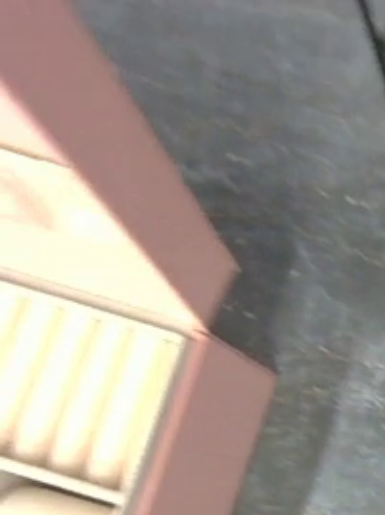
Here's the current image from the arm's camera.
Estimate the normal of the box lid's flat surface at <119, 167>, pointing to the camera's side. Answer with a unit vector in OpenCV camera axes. x=0.84, y=0.23, z=-0.48
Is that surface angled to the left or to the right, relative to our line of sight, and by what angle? to the right by 56°
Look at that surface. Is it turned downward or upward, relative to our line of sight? downward
